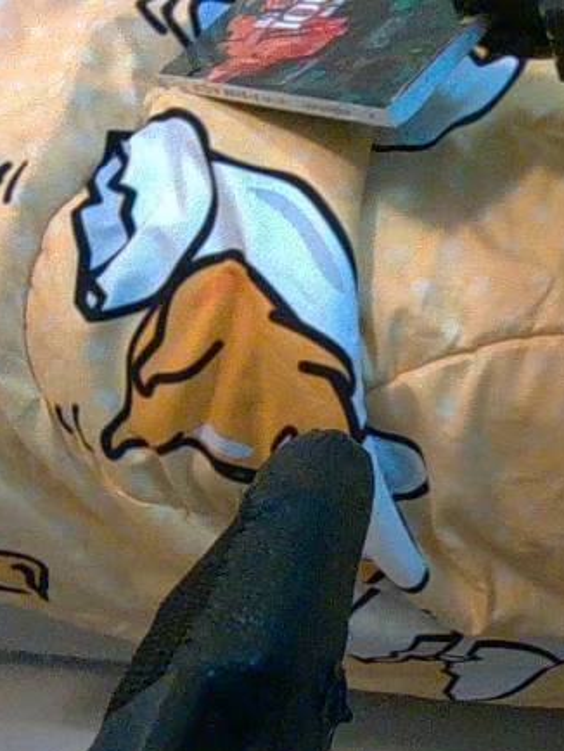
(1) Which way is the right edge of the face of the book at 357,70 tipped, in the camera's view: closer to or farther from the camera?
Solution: Closer.
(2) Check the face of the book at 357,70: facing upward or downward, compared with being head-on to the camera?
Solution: Up.
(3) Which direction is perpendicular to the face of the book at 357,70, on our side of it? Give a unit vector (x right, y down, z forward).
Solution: [-0.47, -0.59, -0.66]
